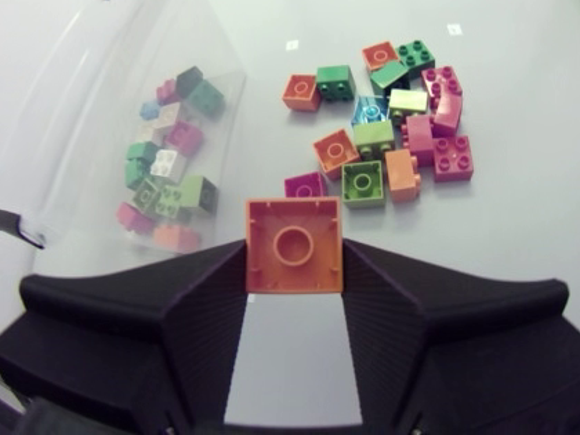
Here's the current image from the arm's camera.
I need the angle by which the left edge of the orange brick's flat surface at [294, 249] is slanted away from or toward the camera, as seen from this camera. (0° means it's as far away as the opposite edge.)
0°

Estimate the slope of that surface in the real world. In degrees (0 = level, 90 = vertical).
21°

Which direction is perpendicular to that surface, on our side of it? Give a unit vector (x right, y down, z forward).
(-0.02, -0.21, -0.98)

